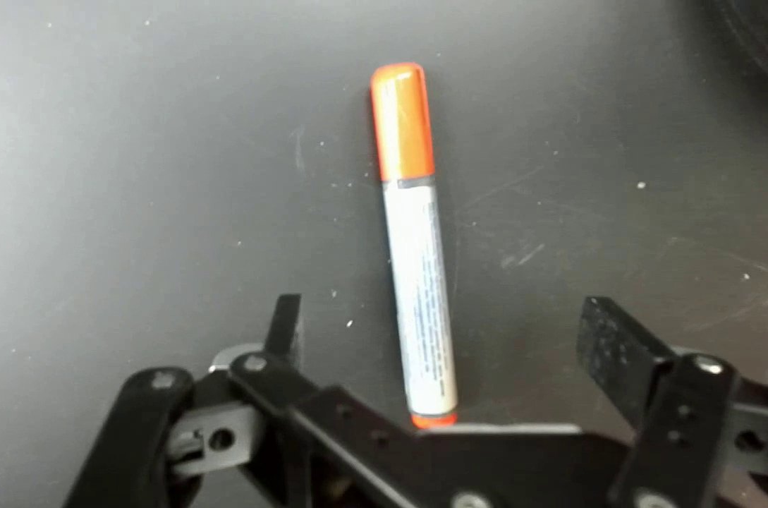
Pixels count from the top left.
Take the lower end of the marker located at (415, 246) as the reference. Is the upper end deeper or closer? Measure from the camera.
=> closer
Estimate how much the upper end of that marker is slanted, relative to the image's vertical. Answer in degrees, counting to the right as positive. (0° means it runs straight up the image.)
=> -6
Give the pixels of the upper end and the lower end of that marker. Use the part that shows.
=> (395, 64) and (434, 427)
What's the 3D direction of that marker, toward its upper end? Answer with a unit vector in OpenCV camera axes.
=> [-0.12, -0.97, -0.21]
